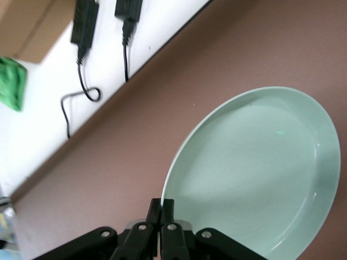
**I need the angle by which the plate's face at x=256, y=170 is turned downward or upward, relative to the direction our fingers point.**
8° down

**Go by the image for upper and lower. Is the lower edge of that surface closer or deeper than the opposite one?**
deeper

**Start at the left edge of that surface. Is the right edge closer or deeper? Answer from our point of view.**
deeper

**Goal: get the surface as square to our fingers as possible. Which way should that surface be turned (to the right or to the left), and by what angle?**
turn it 14° left

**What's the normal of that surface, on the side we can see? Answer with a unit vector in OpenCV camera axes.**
(0.24, 0.20, -0.95)

